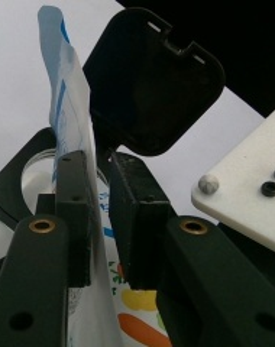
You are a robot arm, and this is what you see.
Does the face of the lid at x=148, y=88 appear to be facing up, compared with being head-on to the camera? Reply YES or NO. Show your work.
Normal (right, down, forward): [-0.24, 0.51, -0.82]
Result: NO
